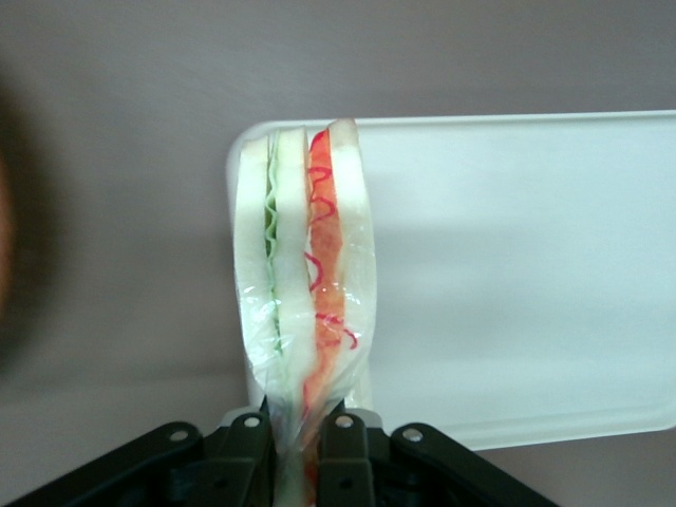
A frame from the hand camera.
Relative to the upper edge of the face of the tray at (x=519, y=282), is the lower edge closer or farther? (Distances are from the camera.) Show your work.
Normal (right, down, forward): x=0.09, y=0.21, z=-0.97
Result: farther
